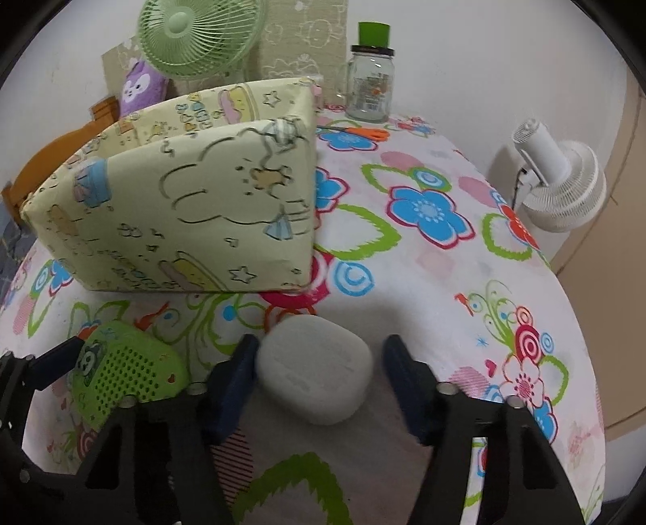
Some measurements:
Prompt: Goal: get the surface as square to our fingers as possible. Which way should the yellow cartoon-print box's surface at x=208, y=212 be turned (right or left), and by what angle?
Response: Turn it left by 4°

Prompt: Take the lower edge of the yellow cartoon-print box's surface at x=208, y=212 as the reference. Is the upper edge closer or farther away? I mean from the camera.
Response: Closer

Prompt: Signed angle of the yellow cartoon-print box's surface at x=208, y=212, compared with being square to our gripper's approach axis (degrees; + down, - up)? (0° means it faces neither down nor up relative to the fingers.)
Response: 37

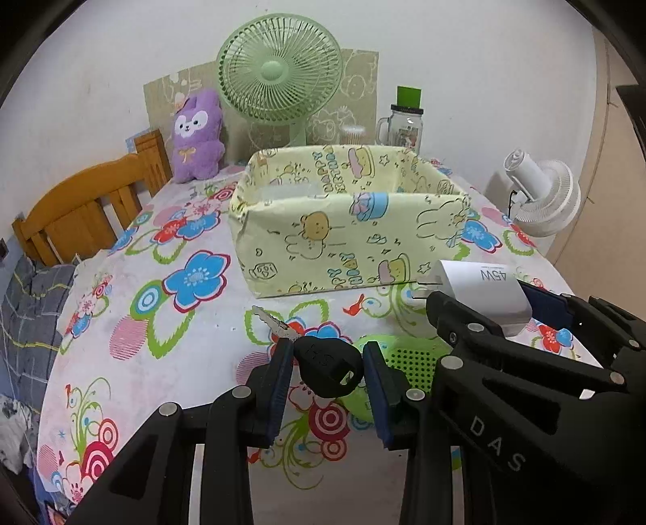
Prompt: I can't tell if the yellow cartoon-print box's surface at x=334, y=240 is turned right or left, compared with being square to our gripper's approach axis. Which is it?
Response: Right

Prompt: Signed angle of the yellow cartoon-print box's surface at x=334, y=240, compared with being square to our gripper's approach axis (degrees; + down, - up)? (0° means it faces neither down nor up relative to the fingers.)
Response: 32

